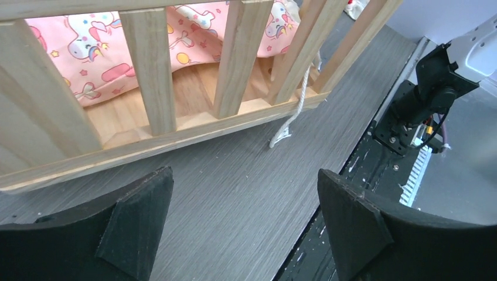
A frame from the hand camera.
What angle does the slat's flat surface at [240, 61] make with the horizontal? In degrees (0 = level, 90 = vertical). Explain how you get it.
Normal (right, down, forward): (0.40, 0.83, -0.39)
Up: (0.20, -0.44, -0.87)
Result: 87°
